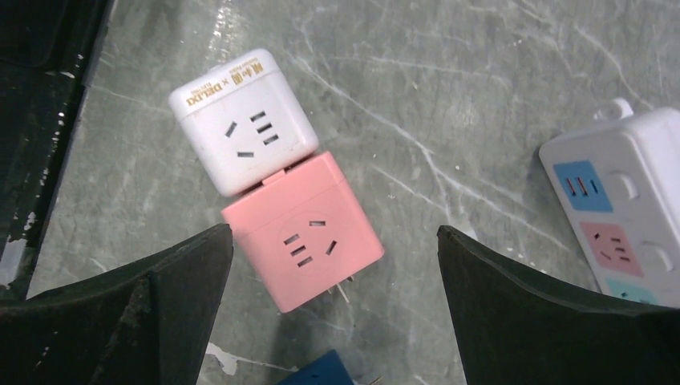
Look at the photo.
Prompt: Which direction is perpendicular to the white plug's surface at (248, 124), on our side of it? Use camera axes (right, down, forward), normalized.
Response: [0.13, 0.05, -0.99]

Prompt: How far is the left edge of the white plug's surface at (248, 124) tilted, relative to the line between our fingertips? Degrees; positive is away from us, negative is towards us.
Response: -9

